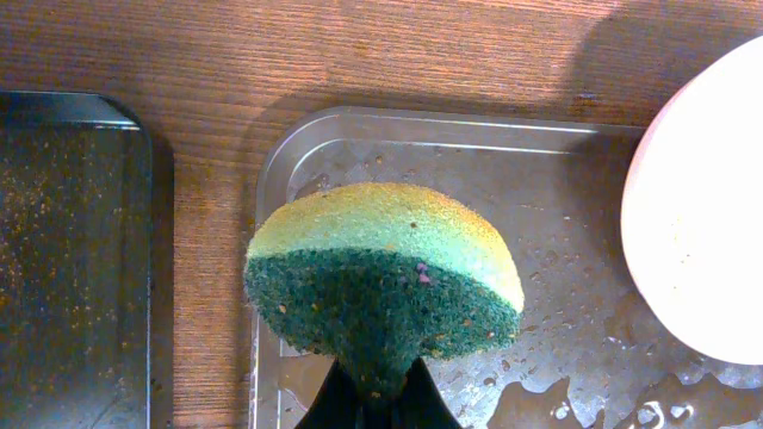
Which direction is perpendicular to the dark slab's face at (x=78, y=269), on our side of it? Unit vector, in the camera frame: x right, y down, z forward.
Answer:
(0.10, 0.01, -0.99)
